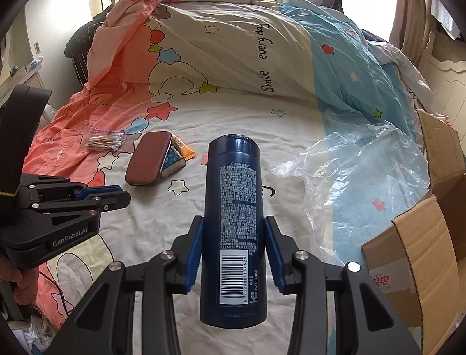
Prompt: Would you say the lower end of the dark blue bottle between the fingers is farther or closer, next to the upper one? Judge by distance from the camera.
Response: closer

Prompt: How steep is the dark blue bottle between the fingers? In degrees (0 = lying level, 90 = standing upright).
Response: 6 degrees

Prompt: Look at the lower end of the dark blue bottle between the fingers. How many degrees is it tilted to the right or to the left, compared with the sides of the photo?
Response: 1 degree right

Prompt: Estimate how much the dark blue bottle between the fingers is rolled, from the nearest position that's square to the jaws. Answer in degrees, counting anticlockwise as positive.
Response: 1

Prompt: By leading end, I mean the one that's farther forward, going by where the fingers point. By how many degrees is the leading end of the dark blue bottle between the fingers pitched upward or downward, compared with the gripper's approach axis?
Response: 46 degrees up

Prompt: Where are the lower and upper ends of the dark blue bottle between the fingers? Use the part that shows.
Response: x=233, y=328 and x=231, y=134

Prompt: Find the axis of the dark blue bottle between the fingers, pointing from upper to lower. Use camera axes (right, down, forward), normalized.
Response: (0.01, 0.87, -0.49)

